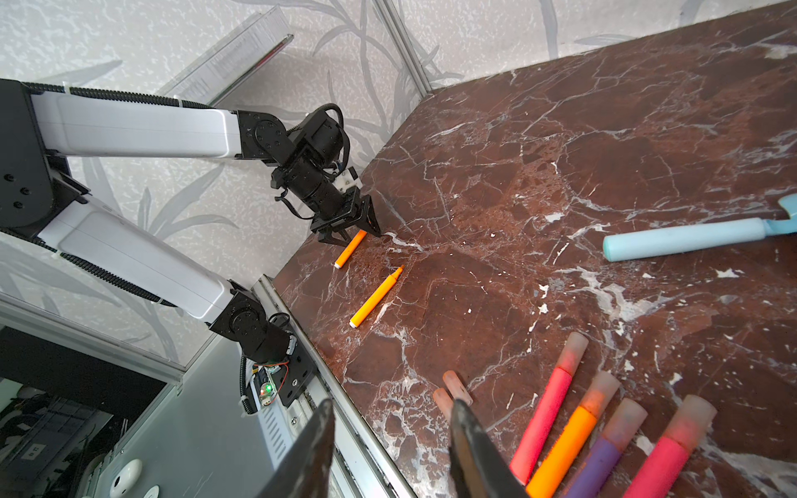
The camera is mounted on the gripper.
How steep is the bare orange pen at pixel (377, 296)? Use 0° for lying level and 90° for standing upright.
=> 1°.
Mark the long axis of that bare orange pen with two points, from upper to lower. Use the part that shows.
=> (403, 266) and (351, 326)
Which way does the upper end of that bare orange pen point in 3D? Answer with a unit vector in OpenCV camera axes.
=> [0.68, -0.72, 0.16]
